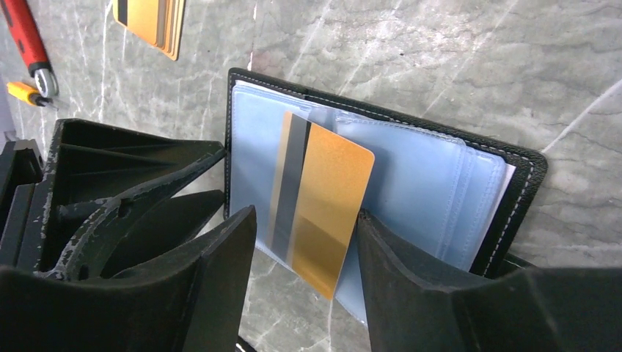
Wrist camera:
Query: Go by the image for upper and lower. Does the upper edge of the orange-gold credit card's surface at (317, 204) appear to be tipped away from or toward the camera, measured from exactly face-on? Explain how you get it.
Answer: Normal (right, down, forward): (-0.65, 0.23, -0.72)
Result: Toward the camera
